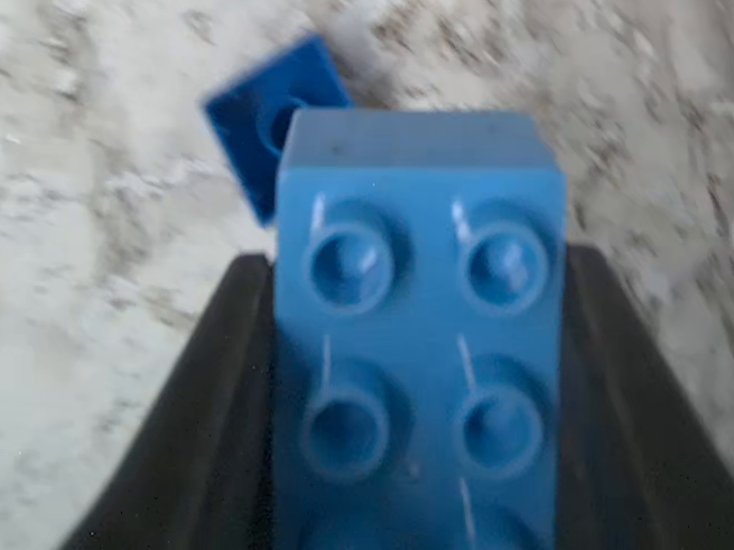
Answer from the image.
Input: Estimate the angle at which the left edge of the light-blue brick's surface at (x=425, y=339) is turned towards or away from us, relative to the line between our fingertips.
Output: 6° towards us
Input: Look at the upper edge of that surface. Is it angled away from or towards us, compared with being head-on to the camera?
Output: Towards us
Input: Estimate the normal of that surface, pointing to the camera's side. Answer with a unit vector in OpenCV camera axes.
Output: (0.06, 0.38, -0.92)
